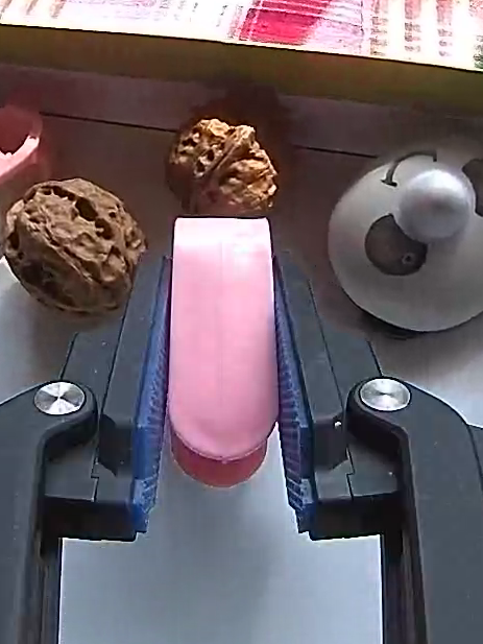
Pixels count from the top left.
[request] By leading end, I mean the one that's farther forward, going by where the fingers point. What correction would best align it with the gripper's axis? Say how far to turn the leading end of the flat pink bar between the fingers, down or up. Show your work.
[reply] Ends: upper 224,216; lower 220,486
Axis, lower to upper (right, down, forward): [0.00, -0.95, 0.32]
Fingers: [-0.05, -0.55, 0.83]
Result: turn it 38° down
